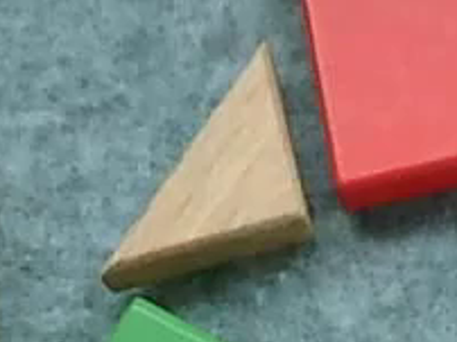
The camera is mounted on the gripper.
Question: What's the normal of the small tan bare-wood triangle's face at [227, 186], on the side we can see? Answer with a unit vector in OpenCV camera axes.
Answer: [-0.25, -0.52, -0.81]

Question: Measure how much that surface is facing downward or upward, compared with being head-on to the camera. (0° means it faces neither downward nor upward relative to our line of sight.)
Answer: 32° up

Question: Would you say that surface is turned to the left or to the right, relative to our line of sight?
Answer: left

